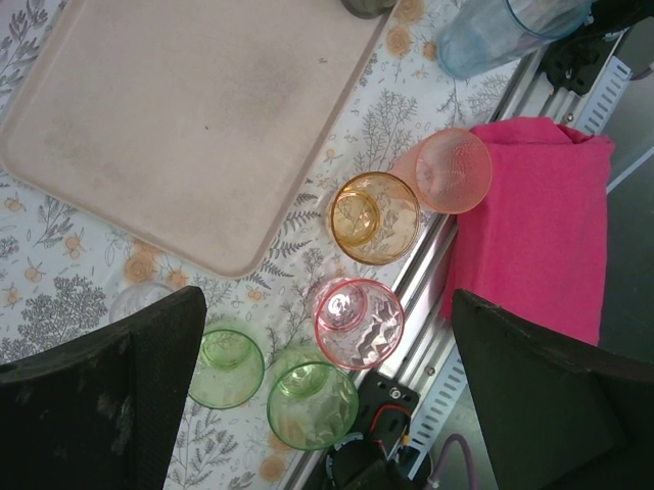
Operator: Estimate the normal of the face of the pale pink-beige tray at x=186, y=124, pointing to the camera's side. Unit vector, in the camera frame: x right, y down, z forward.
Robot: x=0.20, y=0.07, z=-0.98
